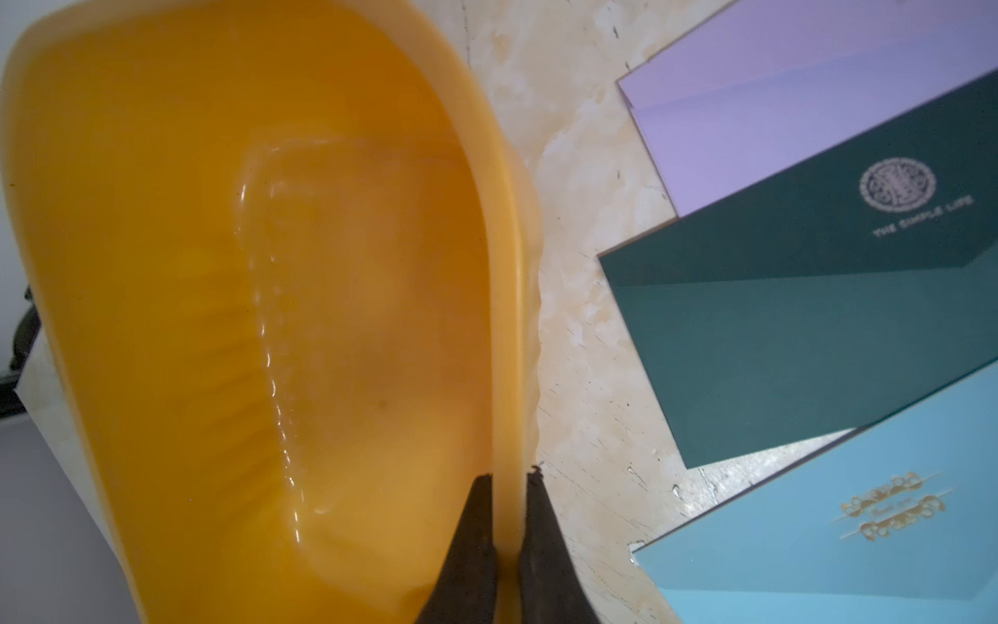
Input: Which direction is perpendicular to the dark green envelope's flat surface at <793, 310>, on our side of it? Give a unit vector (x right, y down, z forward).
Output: (-0.29, 0.17, -0.94)
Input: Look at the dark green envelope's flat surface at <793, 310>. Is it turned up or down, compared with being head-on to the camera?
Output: Down.
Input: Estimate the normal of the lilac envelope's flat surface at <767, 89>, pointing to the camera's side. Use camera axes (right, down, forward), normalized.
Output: (-0.30, 0.13, -0.94)
